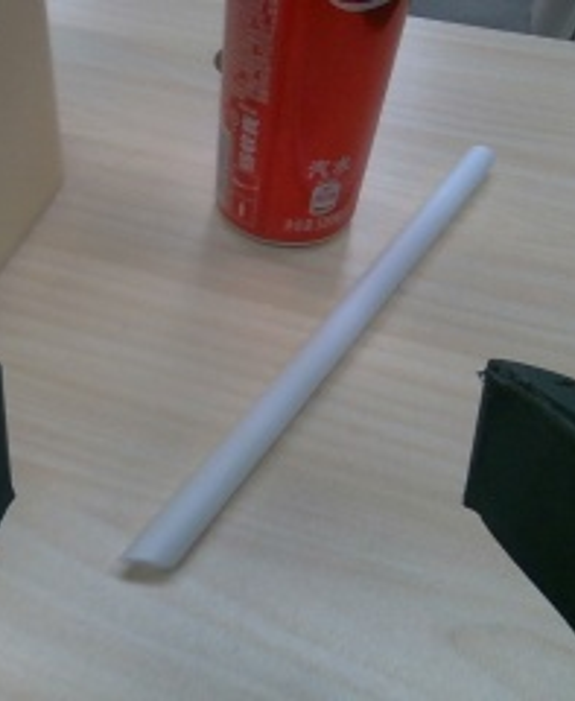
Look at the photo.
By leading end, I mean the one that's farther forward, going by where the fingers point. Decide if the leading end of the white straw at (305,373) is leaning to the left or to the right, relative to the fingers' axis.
to the right
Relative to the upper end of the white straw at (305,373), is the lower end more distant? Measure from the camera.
nope
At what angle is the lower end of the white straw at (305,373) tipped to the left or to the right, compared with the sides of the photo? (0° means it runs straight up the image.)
40° to the left
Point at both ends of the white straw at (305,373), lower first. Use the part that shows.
(135,578) and (489,150)
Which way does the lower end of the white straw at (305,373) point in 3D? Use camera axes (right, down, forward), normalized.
(-0.53, 0.62, -0.58)
